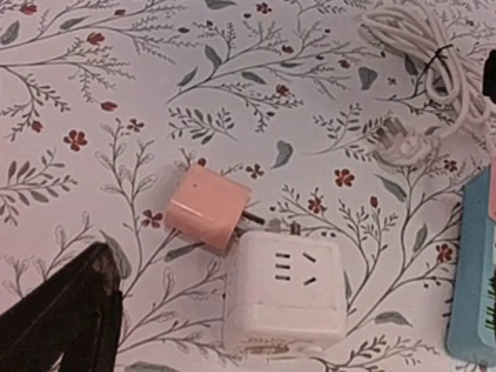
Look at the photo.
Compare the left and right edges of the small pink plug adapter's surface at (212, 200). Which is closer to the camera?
left
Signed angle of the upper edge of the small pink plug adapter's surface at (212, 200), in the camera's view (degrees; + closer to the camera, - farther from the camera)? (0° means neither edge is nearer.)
-29
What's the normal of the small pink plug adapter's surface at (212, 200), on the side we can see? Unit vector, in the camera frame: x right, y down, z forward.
[0.21, -0.50, -0.84]
